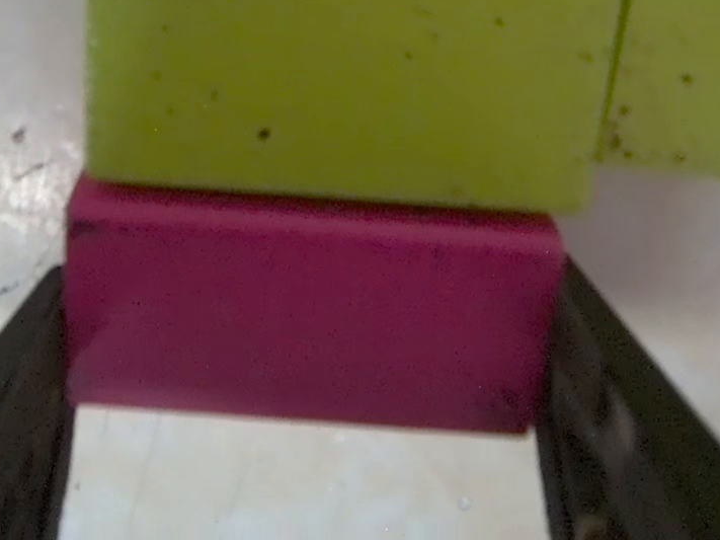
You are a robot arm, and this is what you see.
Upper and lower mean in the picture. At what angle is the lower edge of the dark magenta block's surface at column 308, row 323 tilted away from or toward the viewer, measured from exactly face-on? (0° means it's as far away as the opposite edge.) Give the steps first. Normal (right, down, forward): x=0.10, y=0.61, z=-0.78
Result: Away by 41°
